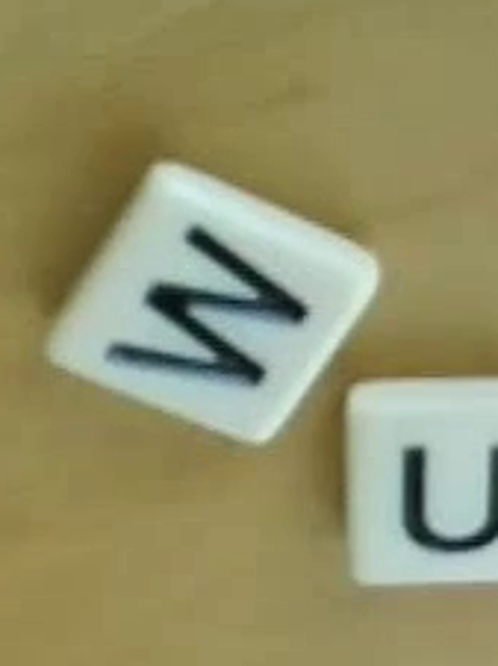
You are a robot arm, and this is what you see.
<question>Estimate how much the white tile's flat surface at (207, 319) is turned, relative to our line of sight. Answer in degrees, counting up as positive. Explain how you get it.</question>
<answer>Normal (right, down, forward): (-0.05, 0.55, -0.83)
Result: -33</answer>
